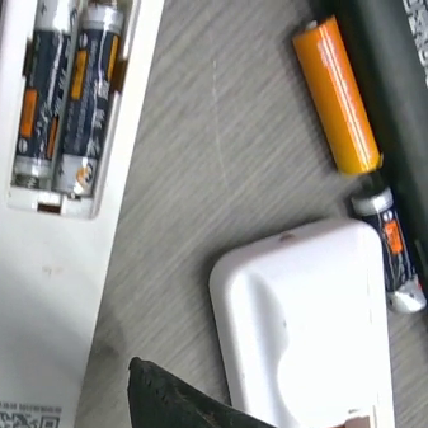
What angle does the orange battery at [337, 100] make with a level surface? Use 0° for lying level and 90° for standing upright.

4 deg.

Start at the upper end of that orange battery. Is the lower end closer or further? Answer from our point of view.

Further.

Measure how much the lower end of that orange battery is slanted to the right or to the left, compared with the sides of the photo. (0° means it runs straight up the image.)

19 deg right.

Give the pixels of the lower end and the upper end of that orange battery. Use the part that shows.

[362, 174] and [311, 23]

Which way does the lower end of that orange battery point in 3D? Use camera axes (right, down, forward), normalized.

x=0.39, y=0.88, z=0.27

